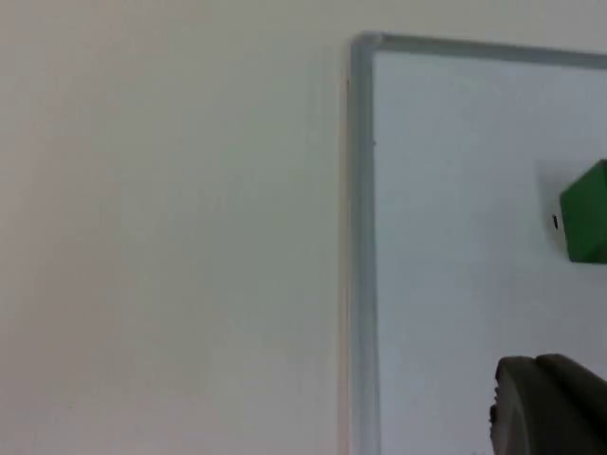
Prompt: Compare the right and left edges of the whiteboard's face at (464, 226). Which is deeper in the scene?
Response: right

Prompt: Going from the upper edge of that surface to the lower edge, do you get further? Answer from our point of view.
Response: no

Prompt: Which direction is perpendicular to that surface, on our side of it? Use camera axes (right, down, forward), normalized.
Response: x=0.09, y=-0.46, z=-0.88

